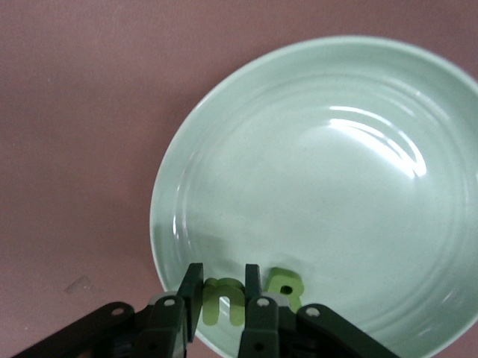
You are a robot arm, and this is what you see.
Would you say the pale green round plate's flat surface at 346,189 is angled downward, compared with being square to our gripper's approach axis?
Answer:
yes
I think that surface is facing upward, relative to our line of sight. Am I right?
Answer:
no
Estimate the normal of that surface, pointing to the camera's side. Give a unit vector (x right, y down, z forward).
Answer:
[-0.02, 0.24, -0.97]
